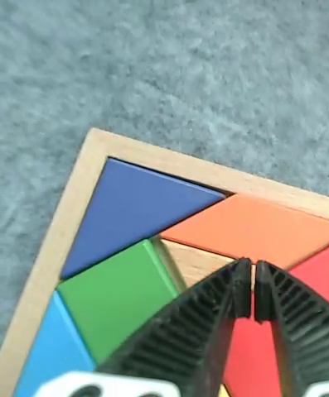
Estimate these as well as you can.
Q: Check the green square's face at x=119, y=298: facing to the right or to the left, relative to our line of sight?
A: To the left.
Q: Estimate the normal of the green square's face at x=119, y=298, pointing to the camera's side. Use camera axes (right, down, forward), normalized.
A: (-0.14, -0.19, -0.97)
